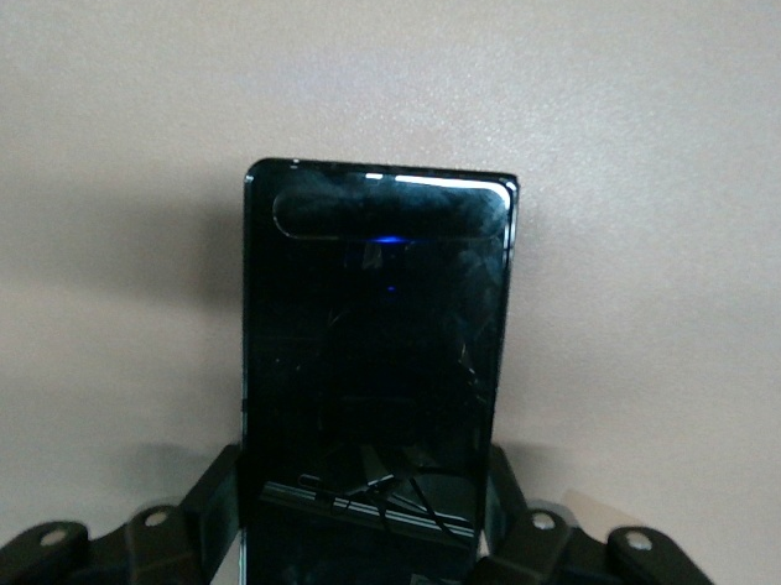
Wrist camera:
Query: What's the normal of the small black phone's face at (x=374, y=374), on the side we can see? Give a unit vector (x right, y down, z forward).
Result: [-0.06, 0.19, -0.98]
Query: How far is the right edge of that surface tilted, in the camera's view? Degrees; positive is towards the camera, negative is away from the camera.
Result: 6
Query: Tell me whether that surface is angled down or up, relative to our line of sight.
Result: Down
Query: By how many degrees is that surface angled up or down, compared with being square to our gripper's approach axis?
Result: Down by 4 degrees
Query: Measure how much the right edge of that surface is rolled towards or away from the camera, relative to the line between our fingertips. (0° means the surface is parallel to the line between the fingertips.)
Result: Towards the camera by 3 degrees
